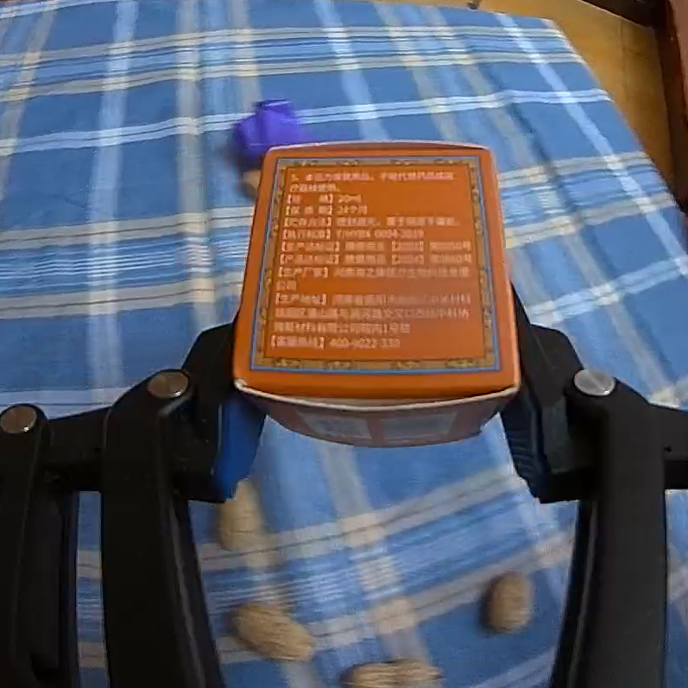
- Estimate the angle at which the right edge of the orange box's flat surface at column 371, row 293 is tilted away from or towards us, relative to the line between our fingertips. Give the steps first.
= Normal (right, down, forward): [-0.10, -0.27, -0.96]
Line between the fingertips: [1.00, 0.02, -0.07]
Result: 2° towards us
